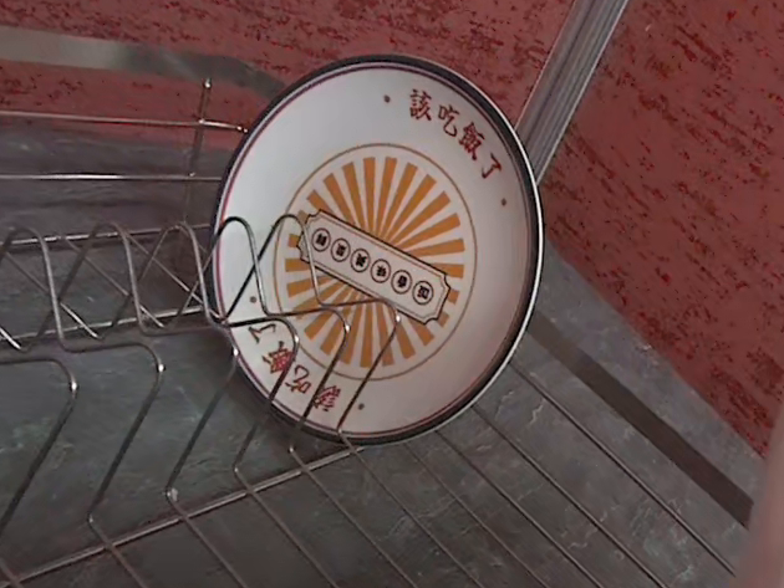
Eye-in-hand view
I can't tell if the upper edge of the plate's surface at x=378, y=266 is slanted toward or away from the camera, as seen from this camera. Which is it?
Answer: away
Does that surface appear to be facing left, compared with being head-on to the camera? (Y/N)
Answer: Y
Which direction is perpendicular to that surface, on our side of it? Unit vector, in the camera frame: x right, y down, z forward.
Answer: [-0.52, -0.14, -0.85]
